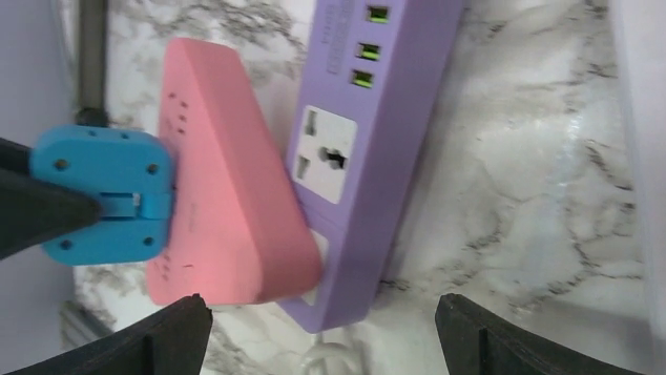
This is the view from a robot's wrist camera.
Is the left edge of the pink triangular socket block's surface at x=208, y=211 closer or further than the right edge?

Further.

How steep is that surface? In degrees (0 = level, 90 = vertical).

6°.

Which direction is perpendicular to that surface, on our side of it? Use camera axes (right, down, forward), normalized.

x=-0.73, y=-0.01, z=-0.69

